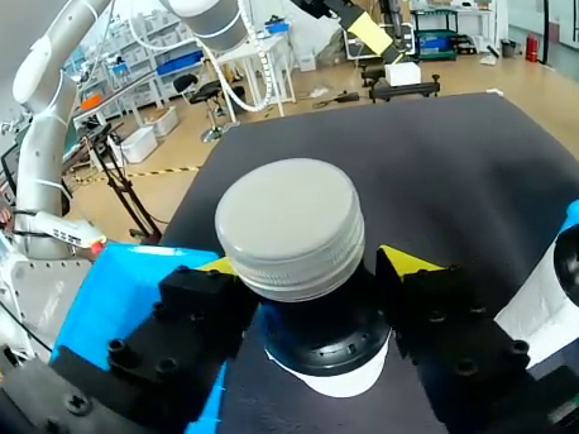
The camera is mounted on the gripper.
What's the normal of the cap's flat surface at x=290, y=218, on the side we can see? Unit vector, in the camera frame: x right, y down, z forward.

(-0.21, -0.56, -0.80)

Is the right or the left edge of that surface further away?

Left.

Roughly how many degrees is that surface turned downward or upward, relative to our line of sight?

Up by 35 degrees.

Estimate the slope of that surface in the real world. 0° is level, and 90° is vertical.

10 degrees.

